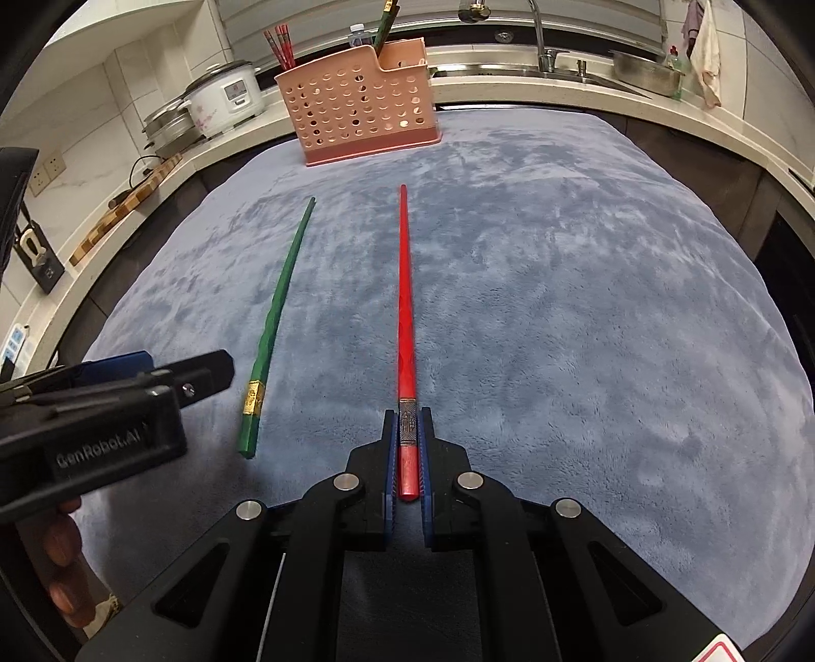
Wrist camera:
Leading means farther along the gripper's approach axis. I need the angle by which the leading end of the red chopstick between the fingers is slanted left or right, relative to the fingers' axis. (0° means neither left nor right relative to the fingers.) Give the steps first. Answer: Ends: upper <403, 184>; lower <409, 500>
Axis, lower to upper (right, down, forward): x=-0.02, y=-0.75, z=0.66
Fingers: x=0.00, y=-0.22, z=0.98
Result: 1° left
